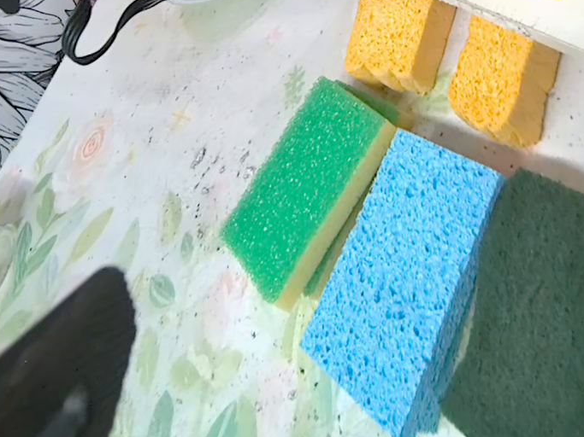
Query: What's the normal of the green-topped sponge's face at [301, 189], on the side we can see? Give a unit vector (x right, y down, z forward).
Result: [-0.65, -0.28, -0.71]
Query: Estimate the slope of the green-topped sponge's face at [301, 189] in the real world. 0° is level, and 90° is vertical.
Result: 1 deg
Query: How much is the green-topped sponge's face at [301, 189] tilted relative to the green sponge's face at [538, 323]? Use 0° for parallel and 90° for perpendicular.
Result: 1 deg
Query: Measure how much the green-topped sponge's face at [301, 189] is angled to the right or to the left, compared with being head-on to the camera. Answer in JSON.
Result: {"direction": "left", "degrees": 42}
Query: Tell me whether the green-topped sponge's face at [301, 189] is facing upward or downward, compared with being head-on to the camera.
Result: up
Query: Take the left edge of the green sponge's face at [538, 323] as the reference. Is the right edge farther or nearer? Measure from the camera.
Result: nearer
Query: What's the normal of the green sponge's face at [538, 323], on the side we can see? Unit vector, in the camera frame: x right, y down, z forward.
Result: [-0.65, -0.26, -0.72]
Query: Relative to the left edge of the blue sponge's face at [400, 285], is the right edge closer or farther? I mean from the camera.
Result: closer
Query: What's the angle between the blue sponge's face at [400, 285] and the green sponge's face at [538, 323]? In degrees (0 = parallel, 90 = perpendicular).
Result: 2 deg
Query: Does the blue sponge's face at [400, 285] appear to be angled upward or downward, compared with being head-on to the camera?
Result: up
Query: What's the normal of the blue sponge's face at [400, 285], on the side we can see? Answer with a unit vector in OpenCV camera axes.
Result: [-0.66, -0.27, -0.70]
